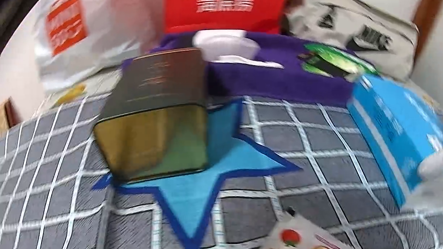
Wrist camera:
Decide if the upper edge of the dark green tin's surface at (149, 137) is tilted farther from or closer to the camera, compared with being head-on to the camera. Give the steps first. Normal (right, down, forward): (0.11, 0.60, -0.80)
Result: closer
